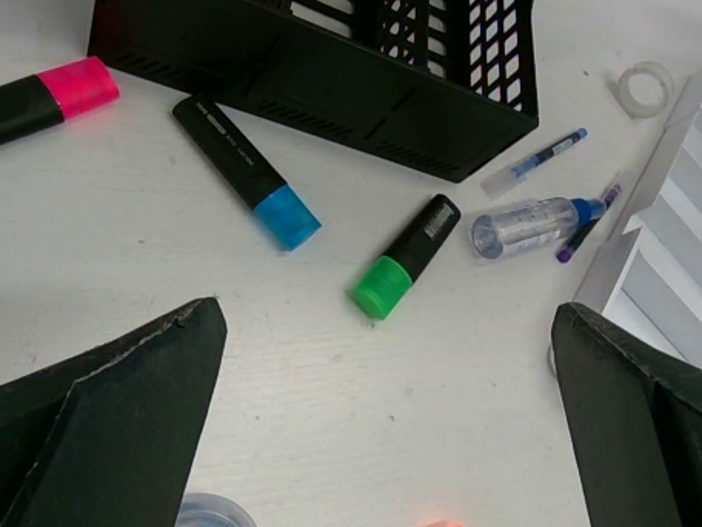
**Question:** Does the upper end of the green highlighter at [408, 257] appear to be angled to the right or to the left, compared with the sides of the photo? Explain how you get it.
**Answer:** Ends: upper [452, 201]; lower [364, 312]
Result: Right

